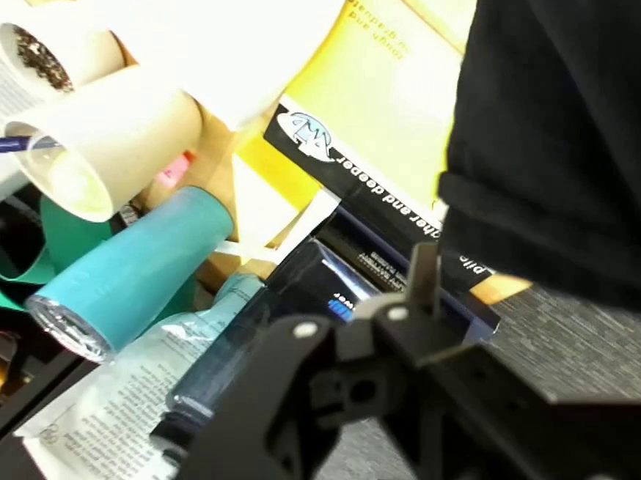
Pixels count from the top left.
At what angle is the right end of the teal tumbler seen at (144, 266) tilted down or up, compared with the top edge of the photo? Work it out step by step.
Ends: right (220, 202); left (56, 340)
Result: up by 40°

